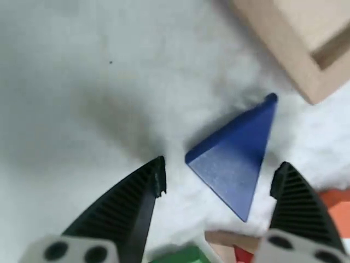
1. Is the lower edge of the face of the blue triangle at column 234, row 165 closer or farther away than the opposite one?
Farther away
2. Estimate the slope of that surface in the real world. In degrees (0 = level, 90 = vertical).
2 deg
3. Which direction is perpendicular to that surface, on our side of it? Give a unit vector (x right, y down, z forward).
[0.04, 0.40, -0.91]
